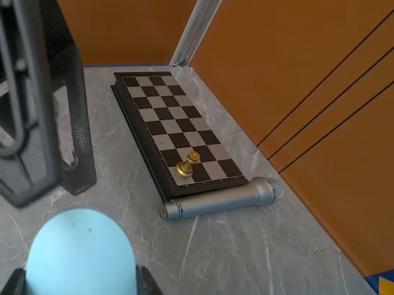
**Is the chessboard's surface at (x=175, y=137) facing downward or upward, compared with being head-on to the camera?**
up

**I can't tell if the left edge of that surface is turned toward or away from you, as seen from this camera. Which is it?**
toward

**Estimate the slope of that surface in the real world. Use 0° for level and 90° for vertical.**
0°

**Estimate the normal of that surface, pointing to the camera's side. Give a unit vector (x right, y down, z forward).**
[0.45, -0.63, -0.63]

